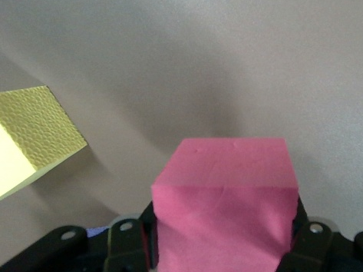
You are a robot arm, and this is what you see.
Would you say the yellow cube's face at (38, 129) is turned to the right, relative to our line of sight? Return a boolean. true
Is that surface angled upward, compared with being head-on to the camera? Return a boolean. true
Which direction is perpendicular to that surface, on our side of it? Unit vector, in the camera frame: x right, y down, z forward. x=0.80, y=-0.48, z=-0.37
